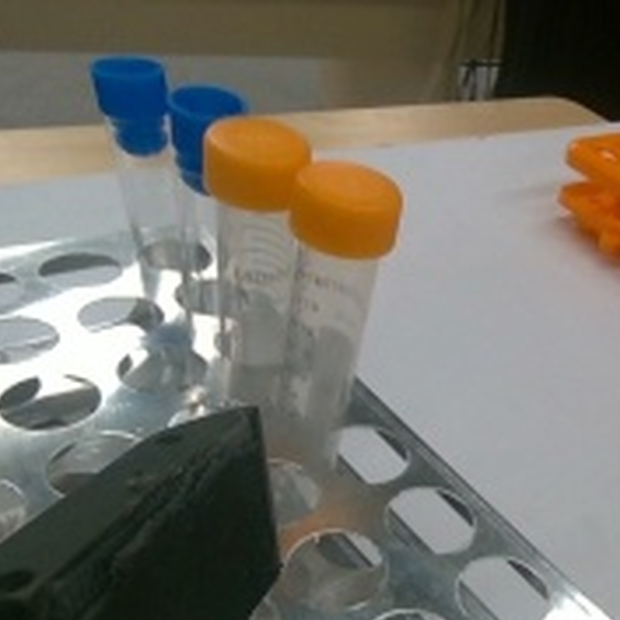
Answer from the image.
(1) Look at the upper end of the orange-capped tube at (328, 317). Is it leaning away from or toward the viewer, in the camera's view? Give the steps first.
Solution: Ends: upper (354, 164); lower (304, 466)
Axis, lower to upper (right, down, forward): (0.13, -0.79, -0.60)
Result: toward
